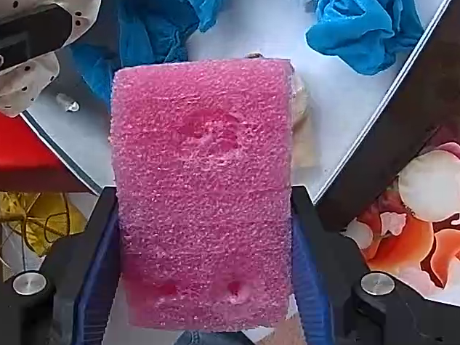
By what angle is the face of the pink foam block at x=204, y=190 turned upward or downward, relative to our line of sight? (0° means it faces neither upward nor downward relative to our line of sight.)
Down by 10°
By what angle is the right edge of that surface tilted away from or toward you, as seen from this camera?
Toward by 7°
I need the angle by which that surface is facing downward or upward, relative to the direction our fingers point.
Up by 18°
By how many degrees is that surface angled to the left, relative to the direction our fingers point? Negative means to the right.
8
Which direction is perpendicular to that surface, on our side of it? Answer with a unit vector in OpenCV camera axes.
[-0.07, 0.13, -0.99]
